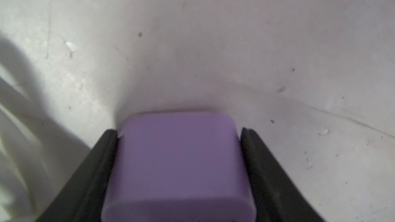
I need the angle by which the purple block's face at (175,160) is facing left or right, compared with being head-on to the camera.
Right by 1 degree.
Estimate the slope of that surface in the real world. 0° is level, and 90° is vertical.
81 degrees.
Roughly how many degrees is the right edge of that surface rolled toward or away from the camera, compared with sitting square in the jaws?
Away from the camera by 3 degrees.
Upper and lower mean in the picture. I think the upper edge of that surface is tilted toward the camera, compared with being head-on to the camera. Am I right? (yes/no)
No.
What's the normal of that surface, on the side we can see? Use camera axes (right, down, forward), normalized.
x=0.08, y=-0.60, z=-0.79
